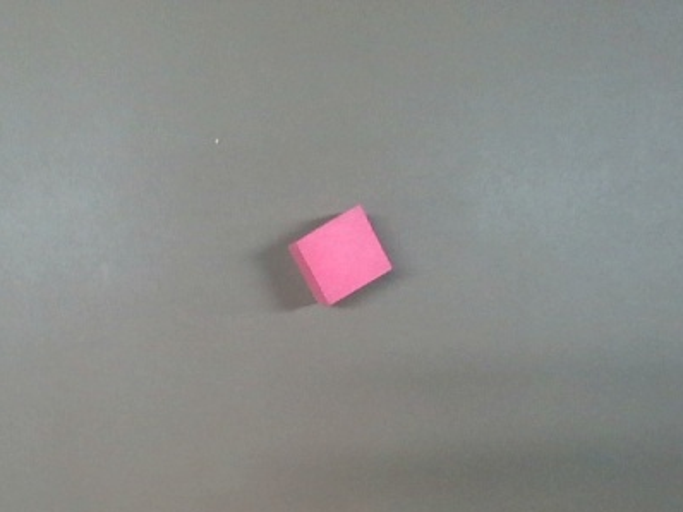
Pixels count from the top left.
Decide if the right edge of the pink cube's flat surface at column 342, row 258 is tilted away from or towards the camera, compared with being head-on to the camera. away
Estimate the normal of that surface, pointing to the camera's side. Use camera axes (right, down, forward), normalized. x=0.16, y=-0.03, z=-0.99
